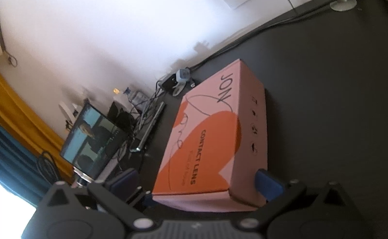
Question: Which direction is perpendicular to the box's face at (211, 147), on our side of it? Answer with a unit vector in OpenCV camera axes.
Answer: (-0.70, -0.53, -0.48)

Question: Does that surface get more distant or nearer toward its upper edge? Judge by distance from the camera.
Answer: more distant

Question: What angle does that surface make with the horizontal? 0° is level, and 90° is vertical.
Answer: 1 degree

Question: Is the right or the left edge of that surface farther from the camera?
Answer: left

